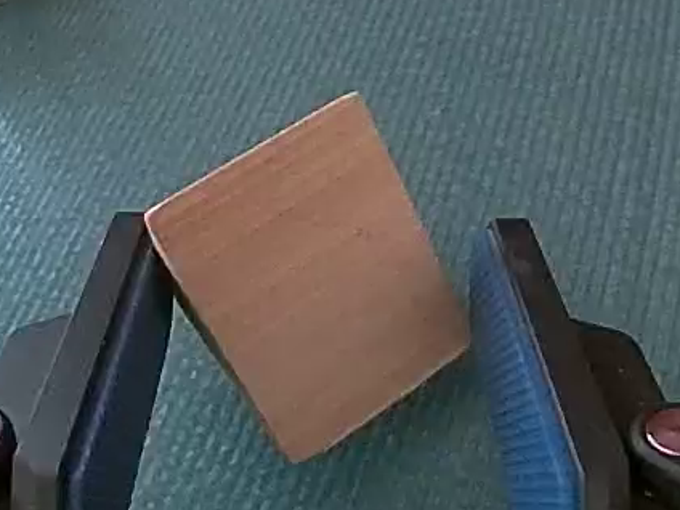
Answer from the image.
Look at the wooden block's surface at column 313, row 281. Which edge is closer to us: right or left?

Left

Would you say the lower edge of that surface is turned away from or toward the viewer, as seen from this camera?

Away

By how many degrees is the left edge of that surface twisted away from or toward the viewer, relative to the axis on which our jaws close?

Toward by 17 deg

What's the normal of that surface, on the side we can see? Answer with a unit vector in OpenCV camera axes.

x=0.32, y=0.13, z=-0.94

